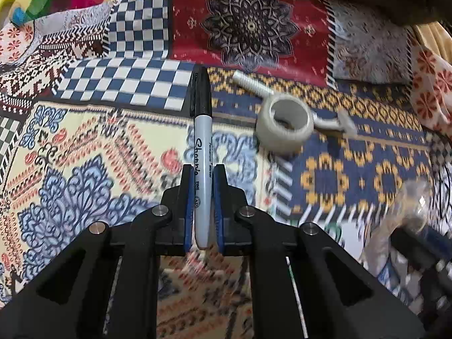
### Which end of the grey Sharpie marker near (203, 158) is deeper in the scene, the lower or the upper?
Upper

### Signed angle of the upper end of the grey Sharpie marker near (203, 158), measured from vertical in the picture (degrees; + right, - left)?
-1

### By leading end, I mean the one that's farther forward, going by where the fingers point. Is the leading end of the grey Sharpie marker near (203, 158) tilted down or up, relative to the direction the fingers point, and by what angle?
43 deg up

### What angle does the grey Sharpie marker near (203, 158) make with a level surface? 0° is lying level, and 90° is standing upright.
0 deg

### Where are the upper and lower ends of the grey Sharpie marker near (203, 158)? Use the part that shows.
(201, 66) and (205, 249)

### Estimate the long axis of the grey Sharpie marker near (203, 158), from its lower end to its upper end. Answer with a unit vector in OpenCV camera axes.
(-0.07, -0.95, 0.31)

